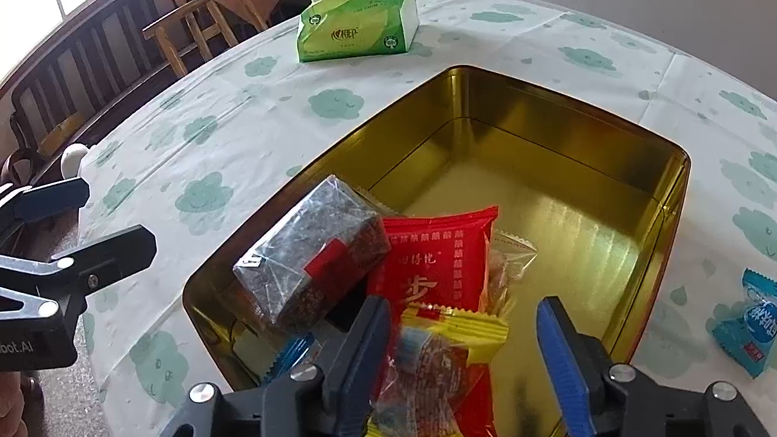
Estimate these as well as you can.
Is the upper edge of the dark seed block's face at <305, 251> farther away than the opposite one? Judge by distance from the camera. yes
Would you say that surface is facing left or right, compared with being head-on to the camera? left
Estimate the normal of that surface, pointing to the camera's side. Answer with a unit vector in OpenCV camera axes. (-0.20, -0.58, -0.79)
